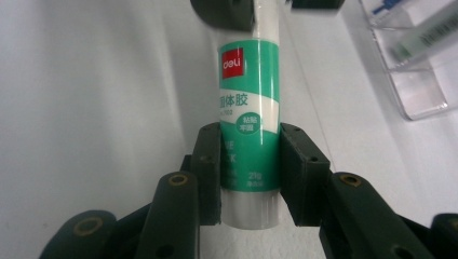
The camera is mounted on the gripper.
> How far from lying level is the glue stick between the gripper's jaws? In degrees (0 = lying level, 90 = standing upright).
15°.
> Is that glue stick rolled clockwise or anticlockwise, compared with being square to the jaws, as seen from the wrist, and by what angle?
1° clockwise.
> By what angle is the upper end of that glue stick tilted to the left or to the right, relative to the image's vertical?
1° right.
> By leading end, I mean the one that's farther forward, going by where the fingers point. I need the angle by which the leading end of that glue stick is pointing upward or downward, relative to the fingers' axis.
72° up.
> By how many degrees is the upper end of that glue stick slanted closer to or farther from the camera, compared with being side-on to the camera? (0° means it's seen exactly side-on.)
4° farther.
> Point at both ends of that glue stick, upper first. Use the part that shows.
x=251, y=0 and x=248, y=229
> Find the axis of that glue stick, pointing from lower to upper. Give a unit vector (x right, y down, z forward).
(0.02, -1.00, 0.00)
